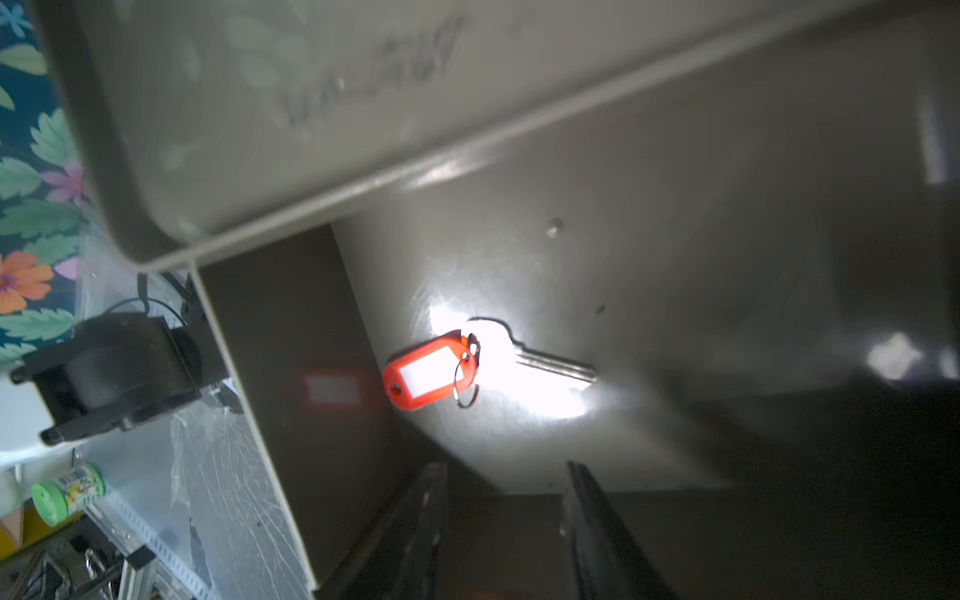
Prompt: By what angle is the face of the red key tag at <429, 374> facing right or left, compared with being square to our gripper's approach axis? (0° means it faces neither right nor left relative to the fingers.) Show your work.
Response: Normal (right, down, forward): (-0.33, 0.28, -0.90)
Fingers: (0.05, -0.46, 0.89)
Result: left by 17 degrees

